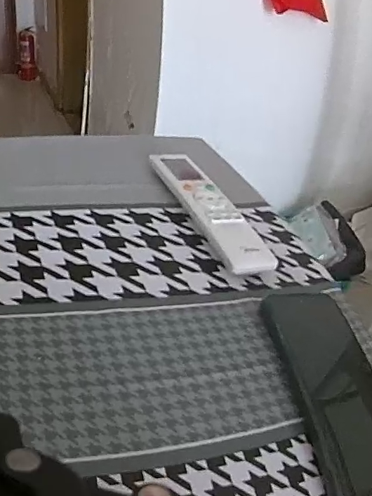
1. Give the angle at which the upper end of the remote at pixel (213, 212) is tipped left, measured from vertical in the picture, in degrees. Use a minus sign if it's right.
38
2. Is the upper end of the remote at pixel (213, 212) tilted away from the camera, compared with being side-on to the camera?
Yes.
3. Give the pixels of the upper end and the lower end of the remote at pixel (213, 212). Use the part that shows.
(158, 148) and (262, 280)
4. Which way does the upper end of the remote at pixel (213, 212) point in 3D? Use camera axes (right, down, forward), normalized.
[-0.40, -0.60, 0.70]
